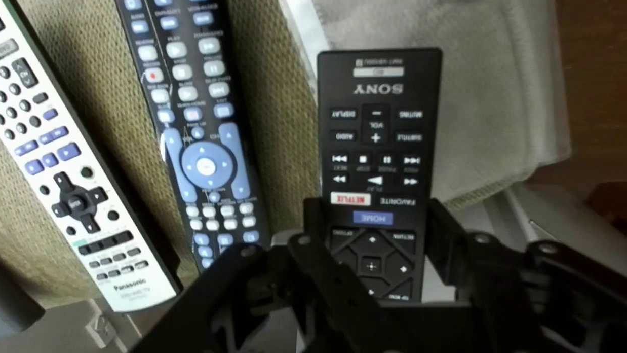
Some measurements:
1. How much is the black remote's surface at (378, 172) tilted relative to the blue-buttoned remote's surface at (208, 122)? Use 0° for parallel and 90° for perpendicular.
9°
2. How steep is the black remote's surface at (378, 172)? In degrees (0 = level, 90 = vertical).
7°
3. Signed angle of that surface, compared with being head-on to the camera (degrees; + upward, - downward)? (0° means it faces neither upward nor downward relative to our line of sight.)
-17
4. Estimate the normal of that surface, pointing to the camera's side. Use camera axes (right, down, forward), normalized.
(-0.15, 0.31, -0.94)
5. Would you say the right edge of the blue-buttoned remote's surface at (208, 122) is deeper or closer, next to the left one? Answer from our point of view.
closer
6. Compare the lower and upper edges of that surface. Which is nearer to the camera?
upper
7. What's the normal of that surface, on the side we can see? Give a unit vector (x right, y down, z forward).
(-0.07, 0.43, -0.90)
